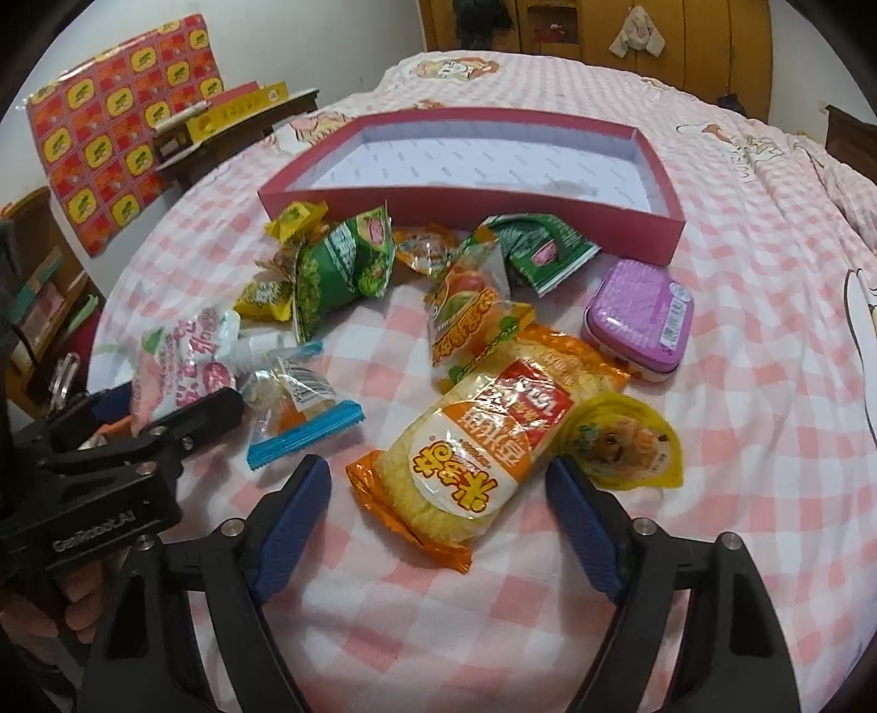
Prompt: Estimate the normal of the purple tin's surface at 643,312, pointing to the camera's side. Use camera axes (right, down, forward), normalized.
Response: (-0.14, -0.54, -0.83)

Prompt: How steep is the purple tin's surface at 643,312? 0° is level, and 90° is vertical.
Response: 1 deg.

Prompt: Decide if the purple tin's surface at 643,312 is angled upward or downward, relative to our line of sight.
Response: Upward.

